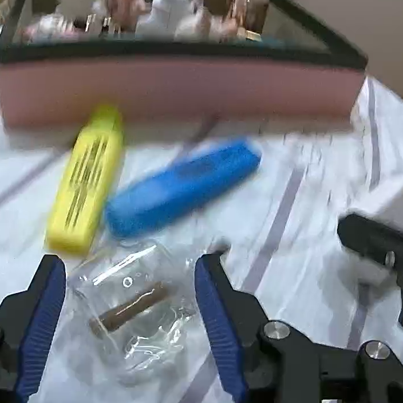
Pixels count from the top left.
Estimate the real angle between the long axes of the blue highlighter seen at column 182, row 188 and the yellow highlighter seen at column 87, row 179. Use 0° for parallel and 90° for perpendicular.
44 deg
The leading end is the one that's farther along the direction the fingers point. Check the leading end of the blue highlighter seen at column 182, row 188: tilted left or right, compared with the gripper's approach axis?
Right
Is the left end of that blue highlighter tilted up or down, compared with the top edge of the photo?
Down
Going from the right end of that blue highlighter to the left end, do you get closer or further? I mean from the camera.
Closer
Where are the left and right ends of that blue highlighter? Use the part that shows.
column 108, row 226 and column 256, row 148
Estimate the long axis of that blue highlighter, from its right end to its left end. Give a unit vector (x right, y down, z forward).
(-0.70, 0.40, -0.60)
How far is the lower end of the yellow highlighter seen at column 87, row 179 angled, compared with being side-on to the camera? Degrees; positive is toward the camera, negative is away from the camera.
43
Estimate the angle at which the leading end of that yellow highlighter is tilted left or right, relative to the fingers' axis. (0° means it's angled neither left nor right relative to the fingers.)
12 deg right
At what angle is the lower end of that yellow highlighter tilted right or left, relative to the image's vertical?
19 deg left
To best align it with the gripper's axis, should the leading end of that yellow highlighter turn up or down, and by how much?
Turn it 30 deg down
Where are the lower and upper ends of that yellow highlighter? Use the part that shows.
column 63, row 252 and column 113, row 107
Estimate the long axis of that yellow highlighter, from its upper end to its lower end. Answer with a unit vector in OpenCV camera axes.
(-0.03, 0.76, -0.65)
